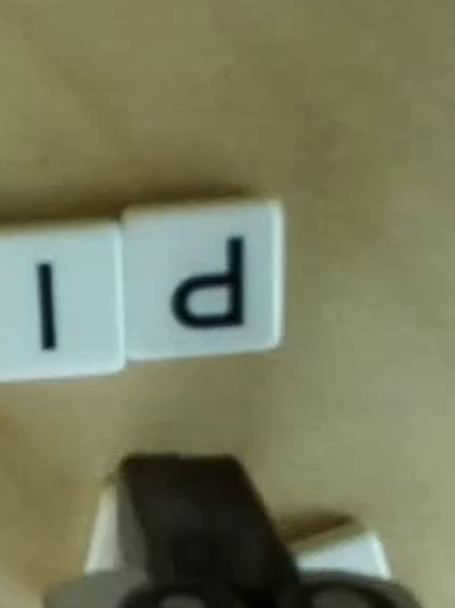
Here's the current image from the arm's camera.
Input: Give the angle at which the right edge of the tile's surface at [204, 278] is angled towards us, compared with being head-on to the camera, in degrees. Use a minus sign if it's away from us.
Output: -12
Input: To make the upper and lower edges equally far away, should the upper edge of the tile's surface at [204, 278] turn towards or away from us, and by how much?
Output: Turn it away from us by 19°.
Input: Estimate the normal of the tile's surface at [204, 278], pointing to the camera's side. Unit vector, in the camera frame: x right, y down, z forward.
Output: x=0.21, y=0.33, z=-0.92
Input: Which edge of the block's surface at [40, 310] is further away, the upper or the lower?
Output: The lower edge.
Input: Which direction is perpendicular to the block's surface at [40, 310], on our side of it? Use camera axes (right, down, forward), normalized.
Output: x=0.19, y=0.31, z=-0.93
